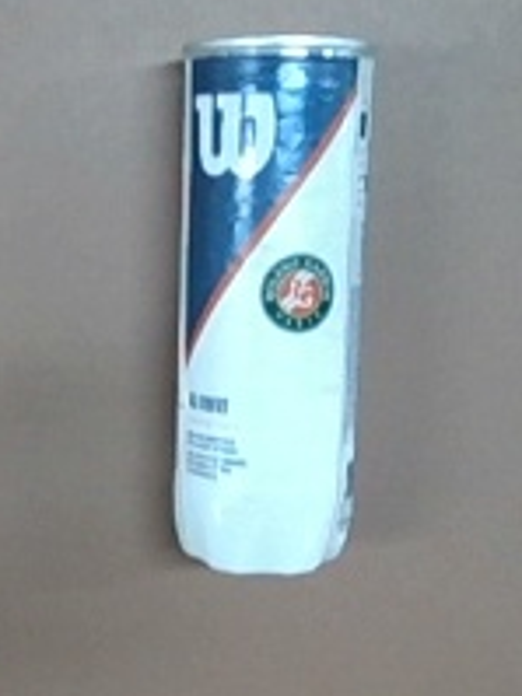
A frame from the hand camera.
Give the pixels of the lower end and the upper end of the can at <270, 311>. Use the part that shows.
<260, 573> and <280, 36>
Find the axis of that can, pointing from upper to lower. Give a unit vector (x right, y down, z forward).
[-0.03, 0.99, 0.16]
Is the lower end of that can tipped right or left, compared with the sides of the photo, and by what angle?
2° left.
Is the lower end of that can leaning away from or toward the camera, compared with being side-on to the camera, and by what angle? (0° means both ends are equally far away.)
8° away from the camera.
